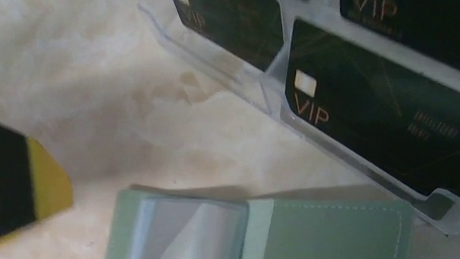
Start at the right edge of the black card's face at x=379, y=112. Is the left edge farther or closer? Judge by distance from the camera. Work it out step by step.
Normal (right, down, forward): x=-0.73, y=0.50, z=-0.46
Result: Farther

